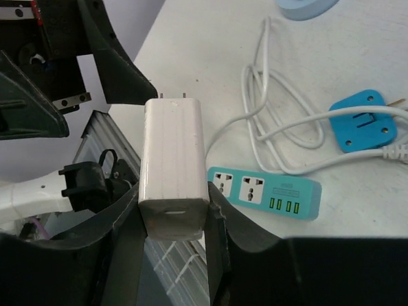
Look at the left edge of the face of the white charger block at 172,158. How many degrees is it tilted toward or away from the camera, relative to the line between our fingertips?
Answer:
1° away from the camera
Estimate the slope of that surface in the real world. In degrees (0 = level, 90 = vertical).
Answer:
46°
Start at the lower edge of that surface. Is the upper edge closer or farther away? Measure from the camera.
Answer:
farther away
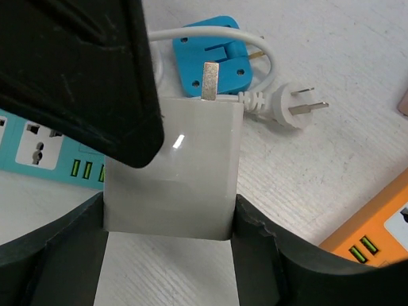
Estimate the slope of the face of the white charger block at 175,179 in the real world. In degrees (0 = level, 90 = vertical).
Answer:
18°
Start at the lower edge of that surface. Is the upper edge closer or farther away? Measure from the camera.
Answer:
closer
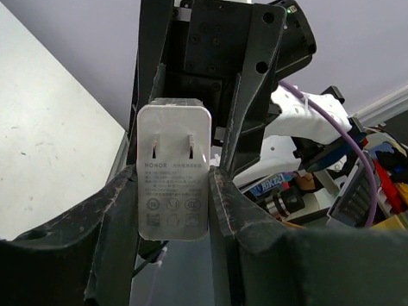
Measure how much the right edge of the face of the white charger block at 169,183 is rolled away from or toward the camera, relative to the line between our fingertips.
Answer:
3° away from the camera
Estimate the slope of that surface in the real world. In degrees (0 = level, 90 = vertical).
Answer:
70°
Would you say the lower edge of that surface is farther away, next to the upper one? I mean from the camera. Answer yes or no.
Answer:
yes
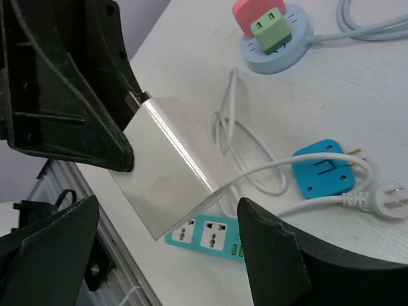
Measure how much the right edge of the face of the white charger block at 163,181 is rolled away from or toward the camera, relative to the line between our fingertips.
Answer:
34° toward the camera
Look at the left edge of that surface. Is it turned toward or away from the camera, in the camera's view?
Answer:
away from the camera
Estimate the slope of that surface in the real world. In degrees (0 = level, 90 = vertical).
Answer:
31°
